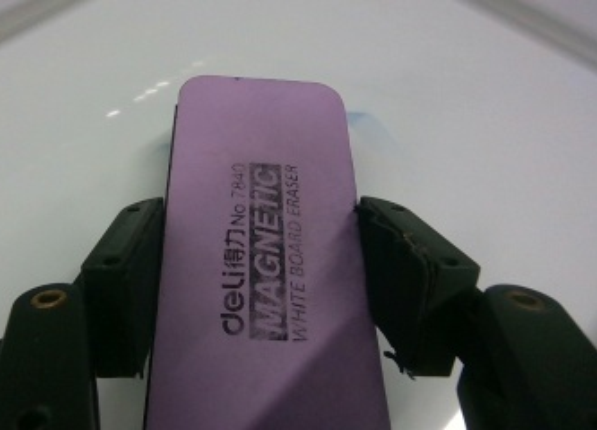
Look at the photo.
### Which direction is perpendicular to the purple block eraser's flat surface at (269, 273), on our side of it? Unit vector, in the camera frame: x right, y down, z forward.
[0.23, -0.44, -0.87]

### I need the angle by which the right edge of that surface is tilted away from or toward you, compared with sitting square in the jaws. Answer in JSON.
{"direction": "away", "degrees": 4}

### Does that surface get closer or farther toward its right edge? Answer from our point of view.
Farther

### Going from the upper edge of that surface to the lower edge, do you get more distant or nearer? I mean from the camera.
Nearer

